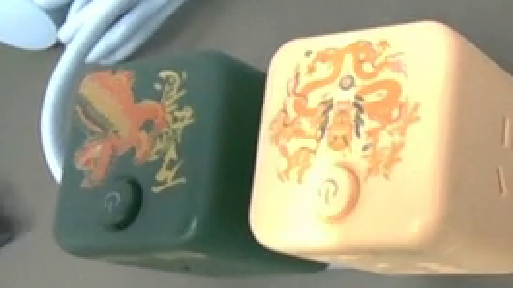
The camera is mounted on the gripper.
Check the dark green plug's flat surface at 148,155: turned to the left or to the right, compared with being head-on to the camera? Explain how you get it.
Normal (right, down, forward): [-0.66, -0.26, -0.70]
Result: Left.
